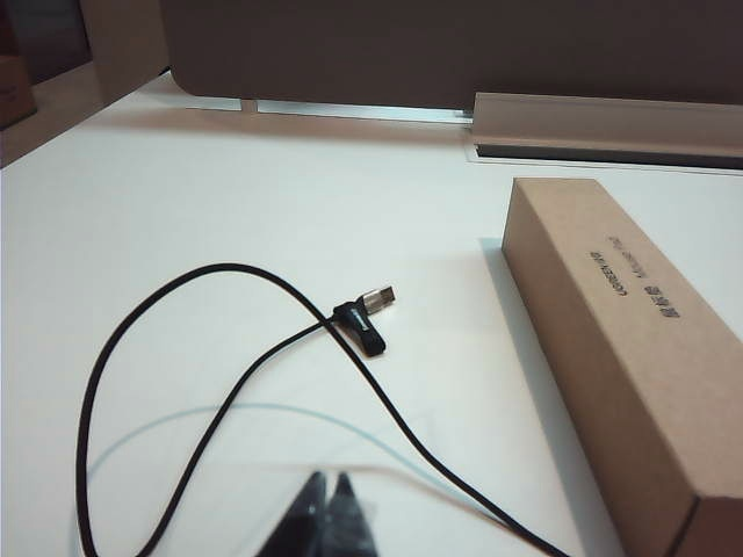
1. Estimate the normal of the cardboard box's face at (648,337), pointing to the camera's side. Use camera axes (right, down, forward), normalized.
x=0.01, y=-0.84, z=-0.55
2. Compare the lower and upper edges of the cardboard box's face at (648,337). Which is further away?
The upper edge.
